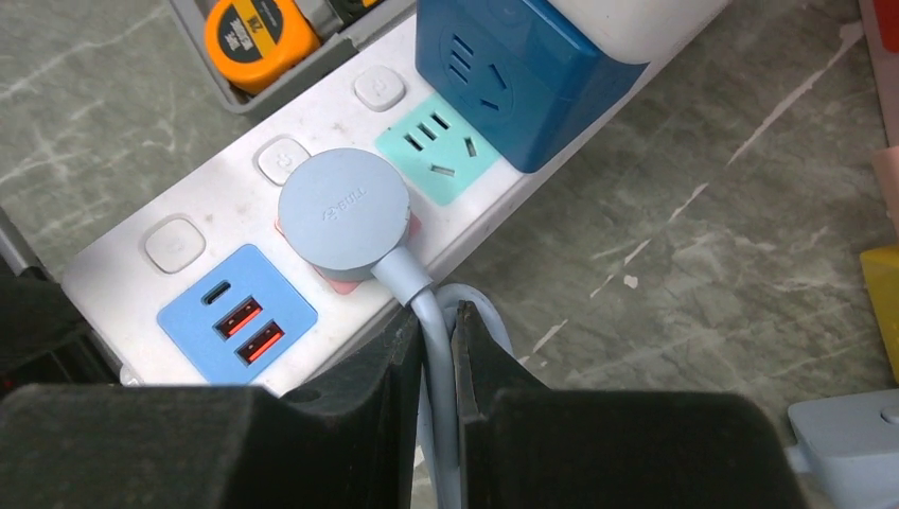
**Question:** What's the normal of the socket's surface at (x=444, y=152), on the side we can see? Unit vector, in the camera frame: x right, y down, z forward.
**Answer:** (0.05, -0.27, -0.96)

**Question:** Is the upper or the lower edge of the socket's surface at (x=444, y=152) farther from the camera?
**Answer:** Upper

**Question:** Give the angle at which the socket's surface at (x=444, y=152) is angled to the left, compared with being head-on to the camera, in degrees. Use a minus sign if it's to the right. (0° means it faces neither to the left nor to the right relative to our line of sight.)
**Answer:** -3

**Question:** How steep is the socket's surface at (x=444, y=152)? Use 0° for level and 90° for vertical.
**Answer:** 18 deg

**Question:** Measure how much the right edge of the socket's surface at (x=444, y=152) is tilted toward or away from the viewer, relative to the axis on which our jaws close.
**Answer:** Away by 4 deg

